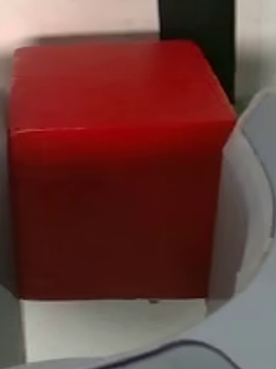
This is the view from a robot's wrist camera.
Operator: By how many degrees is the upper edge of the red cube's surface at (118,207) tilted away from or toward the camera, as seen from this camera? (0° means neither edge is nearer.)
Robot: toward the camera by 30°
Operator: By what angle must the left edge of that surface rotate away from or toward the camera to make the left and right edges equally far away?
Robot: turn it away from the camera by 6°
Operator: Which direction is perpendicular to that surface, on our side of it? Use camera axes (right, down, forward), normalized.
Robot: x=0.12, y=0.46, z=-0.88
